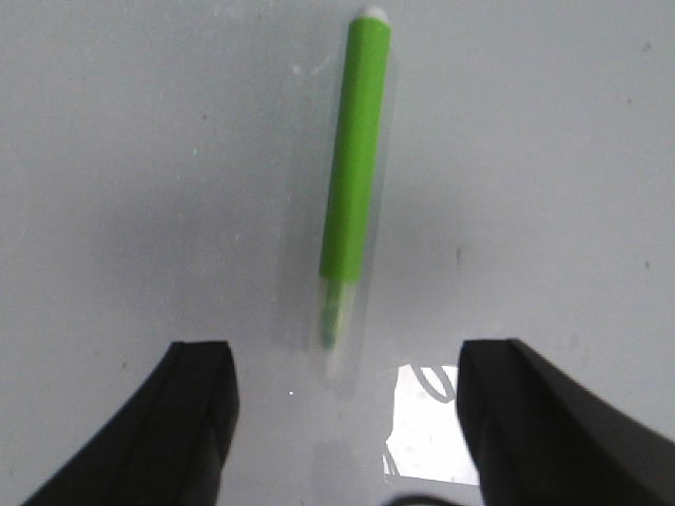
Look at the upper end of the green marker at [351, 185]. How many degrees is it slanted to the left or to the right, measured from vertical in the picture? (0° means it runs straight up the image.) 7° right
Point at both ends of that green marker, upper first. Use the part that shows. [372, 7] and [331, 350]
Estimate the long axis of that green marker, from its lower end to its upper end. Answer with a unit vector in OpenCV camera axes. x=0.12, y=-0.99, z=-0.10
